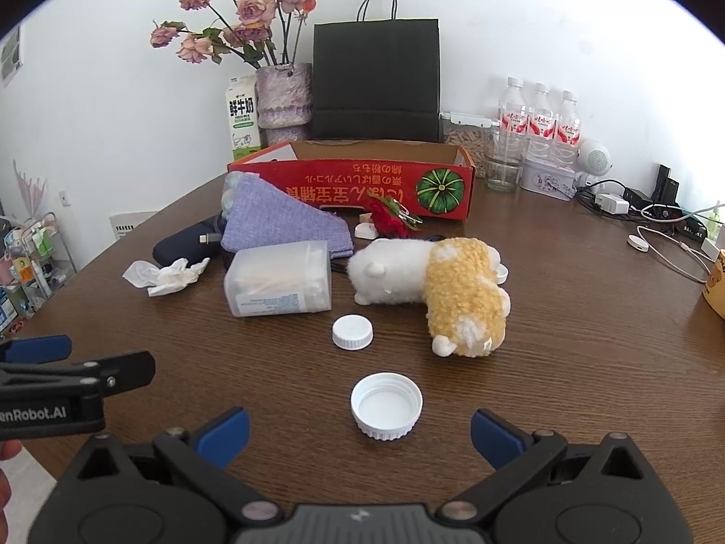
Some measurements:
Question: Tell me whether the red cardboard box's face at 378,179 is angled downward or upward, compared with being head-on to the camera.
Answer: down

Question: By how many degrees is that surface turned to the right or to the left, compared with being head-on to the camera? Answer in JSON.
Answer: {"direction": "left", "degrees": 9}

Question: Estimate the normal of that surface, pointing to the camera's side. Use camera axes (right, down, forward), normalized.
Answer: x=-0.18, y=0.52, z=-0.83

